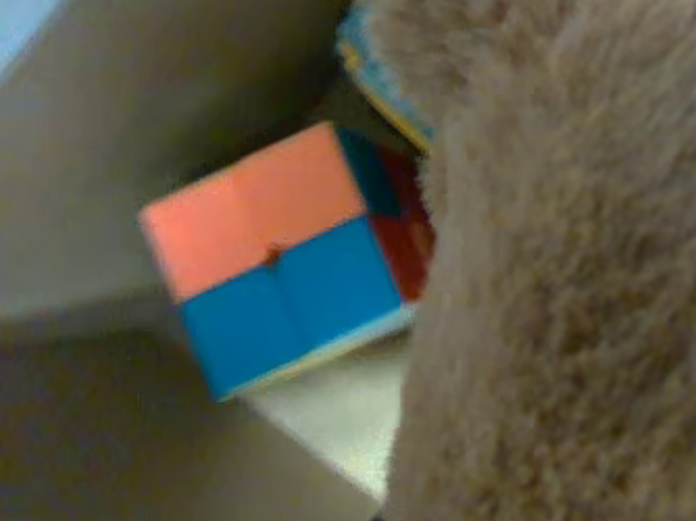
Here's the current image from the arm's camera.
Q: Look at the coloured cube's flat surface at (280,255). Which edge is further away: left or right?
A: left
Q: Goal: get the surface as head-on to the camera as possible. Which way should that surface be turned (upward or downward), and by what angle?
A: 0°
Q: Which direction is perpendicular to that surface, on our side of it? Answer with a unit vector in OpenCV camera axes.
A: (-0.36, 0.01, -0.93)
